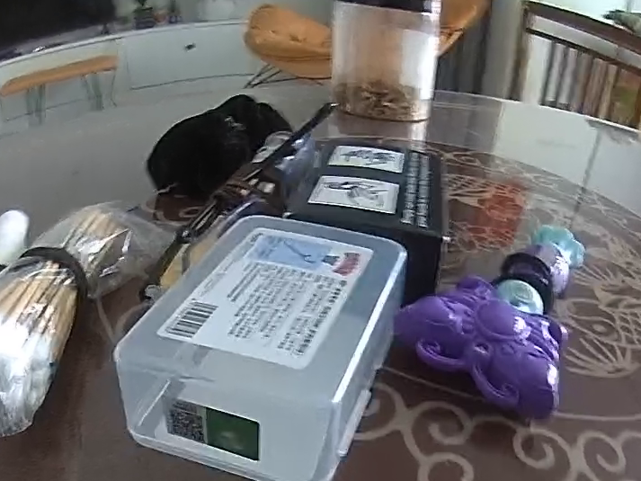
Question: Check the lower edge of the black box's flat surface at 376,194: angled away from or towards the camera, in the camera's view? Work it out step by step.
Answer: Normal (right, down, forward): x=0.06, y=-0.88, z=-0.47
Result: towards

